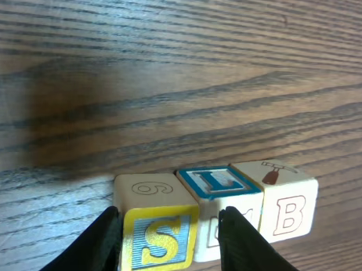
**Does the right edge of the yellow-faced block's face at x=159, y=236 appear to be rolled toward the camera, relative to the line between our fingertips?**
no

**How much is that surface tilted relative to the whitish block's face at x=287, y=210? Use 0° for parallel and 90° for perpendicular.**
2 degrees

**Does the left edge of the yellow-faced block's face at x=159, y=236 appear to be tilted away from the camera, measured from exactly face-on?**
no

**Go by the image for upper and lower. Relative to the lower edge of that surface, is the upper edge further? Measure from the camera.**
no

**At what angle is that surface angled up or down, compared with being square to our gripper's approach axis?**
up by 15 degrees

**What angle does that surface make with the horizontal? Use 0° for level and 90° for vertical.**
3 degrees

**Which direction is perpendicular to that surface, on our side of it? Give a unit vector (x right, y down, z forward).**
(0.34, 0.21, -0.92)

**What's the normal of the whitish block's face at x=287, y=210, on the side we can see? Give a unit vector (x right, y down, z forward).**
(0.35, 0.24, -0.91)

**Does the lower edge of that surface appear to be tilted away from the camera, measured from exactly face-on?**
yes

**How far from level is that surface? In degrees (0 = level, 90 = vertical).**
2 degrees

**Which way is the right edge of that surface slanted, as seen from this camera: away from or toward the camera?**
away from the camera

